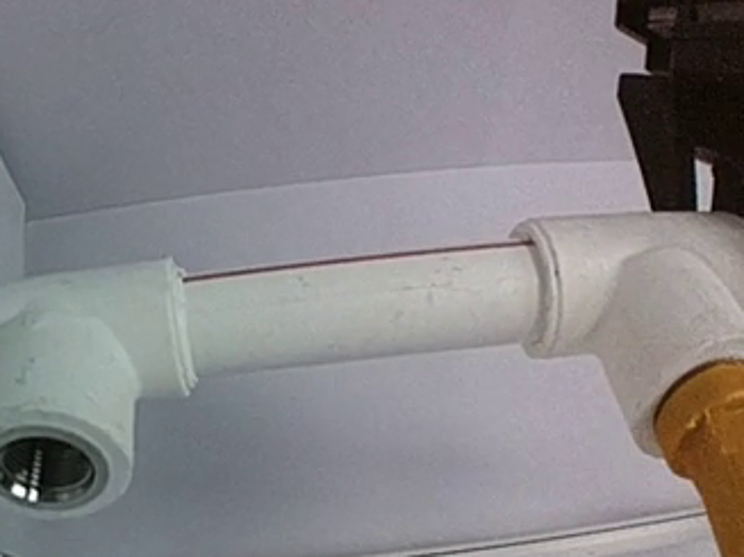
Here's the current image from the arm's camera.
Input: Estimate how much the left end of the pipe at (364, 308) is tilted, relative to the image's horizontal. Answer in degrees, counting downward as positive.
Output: 7
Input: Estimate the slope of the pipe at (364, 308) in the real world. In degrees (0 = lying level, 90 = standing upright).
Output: 88 degrees.
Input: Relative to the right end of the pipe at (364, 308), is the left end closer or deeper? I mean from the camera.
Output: Closer.
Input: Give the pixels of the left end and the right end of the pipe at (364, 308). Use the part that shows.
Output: (188, 330) and (541, 289)
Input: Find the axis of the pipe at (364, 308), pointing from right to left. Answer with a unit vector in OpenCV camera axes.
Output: (-0.97, 0.12, -0.21)
